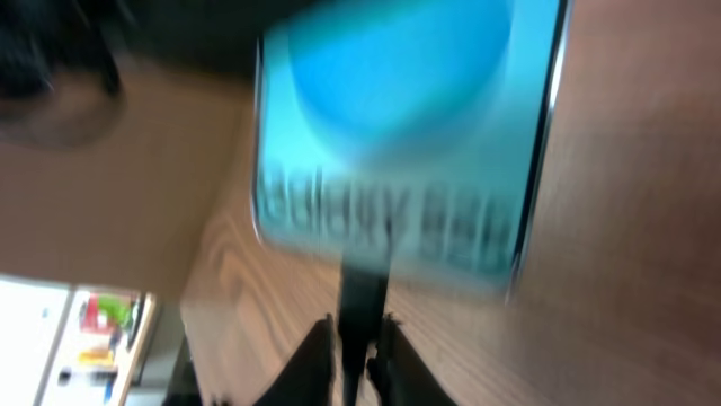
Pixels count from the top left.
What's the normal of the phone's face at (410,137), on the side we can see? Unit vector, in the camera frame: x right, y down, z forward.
x=-0.42, y=0.09, z=-0.90
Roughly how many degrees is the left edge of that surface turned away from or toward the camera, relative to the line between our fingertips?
25° away
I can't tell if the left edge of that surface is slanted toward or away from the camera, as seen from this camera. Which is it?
away
